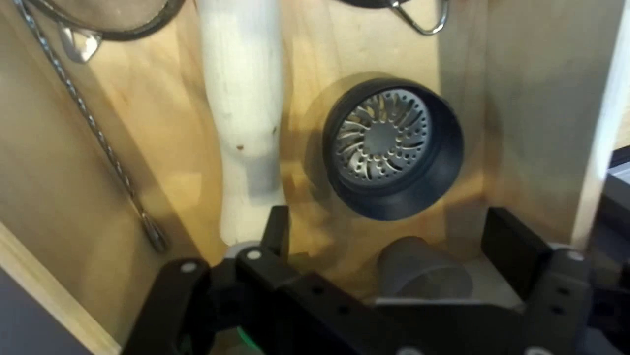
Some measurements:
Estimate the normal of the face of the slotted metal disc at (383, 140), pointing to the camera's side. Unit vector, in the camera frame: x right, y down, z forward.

x=0.13, y=0.45, z=-0.89

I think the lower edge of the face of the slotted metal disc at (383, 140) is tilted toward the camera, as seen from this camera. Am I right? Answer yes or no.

No

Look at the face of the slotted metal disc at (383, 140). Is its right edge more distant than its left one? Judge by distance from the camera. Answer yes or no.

Yes

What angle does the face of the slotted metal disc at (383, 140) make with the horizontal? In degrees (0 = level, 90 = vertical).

6 degrees

